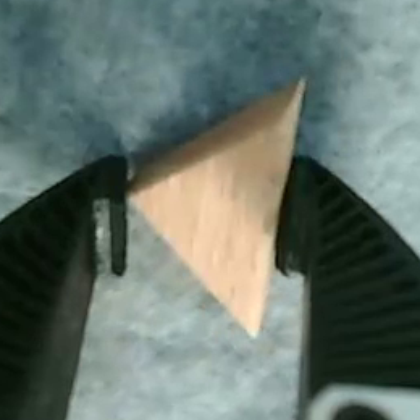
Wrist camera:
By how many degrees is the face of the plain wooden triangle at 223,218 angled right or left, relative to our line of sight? right by 1 degree
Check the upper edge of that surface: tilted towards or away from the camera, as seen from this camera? towards the camera
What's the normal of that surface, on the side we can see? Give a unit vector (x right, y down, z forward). (0.00, 0.59, -0.81)
